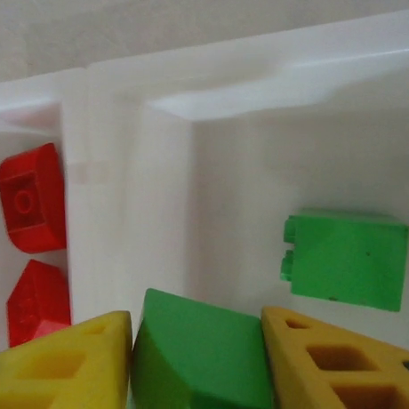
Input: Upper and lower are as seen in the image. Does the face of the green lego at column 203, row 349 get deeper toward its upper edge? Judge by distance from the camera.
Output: yes
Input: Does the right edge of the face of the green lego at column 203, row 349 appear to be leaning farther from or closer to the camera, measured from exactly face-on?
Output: farther
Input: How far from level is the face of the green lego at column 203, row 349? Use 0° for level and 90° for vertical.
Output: 77°
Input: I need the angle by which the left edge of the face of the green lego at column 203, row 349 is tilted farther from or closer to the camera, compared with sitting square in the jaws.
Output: 8° closer
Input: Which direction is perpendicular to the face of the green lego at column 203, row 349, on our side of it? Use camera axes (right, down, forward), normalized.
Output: (0.13, -0.93, -0.34)
